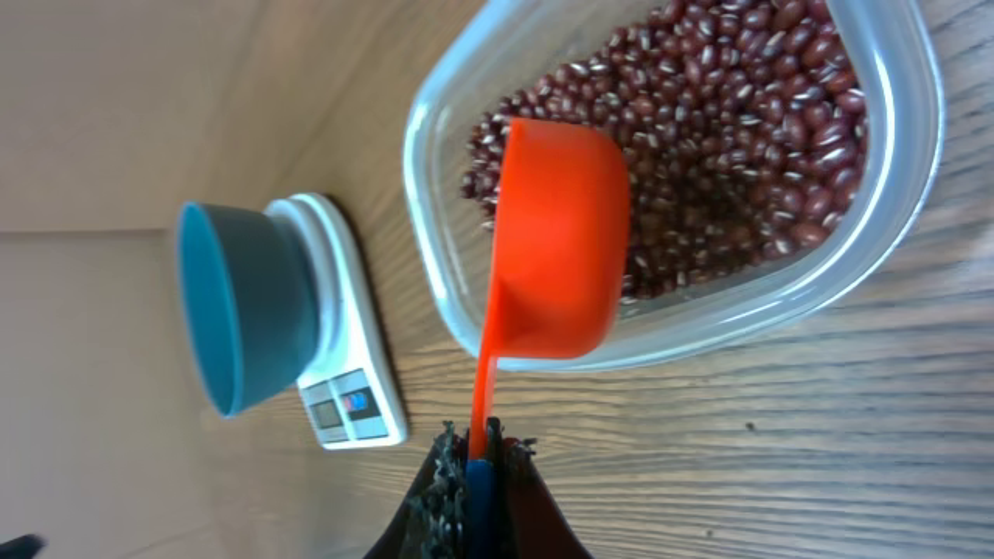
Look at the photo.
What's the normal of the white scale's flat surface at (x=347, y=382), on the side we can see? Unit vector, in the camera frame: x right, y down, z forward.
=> x=-0.70, y=0.22, z=-0.68
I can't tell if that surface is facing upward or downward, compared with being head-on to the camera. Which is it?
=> downward
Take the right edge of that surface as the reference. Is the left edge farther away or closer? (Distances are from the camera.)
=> farther away
